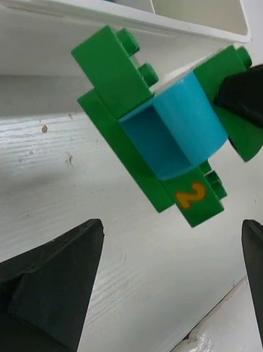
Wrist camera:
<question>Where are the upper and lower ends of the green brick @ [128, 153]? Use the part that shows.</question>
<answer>[85, 94] and [167, 208]</answer>
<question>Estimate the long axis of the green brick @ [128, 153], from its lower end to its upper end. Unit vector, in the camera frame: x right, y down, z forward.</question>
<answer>(-0.57, -0.79, -0.20)</answer>
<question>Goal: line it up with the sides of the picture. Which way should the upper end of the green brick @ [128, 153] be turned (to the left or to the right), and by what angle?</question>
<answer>Turn it right by 36 degrees</answer>
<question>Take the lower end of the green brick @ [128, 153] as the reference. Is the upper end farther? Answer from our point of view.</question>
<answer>No</answer>
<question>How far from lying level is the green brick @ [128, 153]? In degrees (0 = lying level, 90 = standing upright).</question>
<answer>2 degrees</answer>
